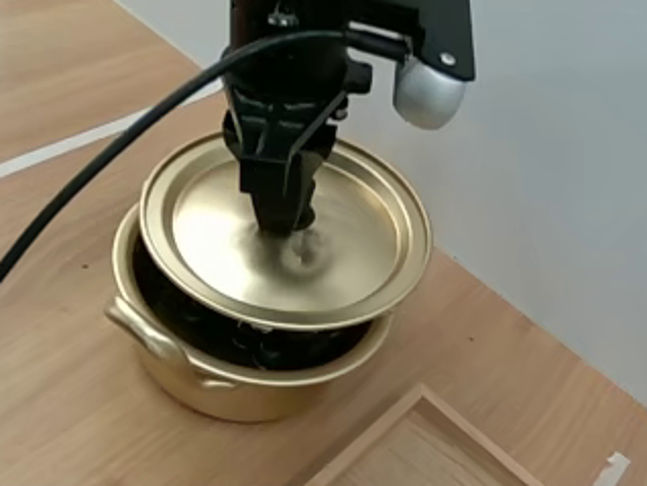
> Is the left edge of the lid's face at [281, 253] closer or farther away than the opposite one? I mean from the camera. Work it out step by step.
Normal (right, down, forward): x=0.26, y=-0.69, z=-0.68
Result: closer
